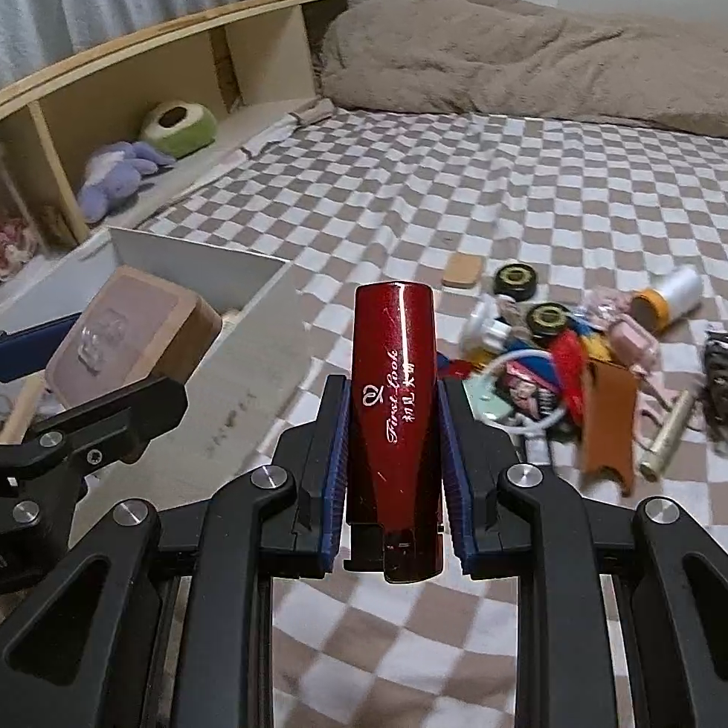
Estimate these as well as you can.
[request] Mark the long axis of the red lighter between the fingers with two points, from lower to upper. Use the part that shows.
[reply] [394, 584] and [395, 280]
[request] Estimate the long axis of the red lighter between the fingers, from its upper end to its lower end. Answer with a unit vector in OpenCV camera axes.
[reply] [-0.03, 0.94, -0.33]
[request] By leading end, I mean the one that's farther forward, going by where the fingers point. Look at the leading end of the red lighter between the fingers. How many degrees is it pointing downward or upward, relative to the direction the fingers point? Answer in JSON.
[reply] {"direction": "up", "degrees": 44}
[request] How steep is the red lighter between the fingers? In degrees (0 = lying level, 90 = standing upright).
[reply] 22°
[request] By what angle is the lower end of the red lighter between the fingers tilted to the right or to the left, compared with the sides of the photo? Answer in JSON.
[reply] {"direction": "none", "degrees": 0}
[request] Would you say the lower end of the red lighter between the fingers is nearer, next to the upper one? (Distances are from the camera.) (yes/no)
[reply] Yes
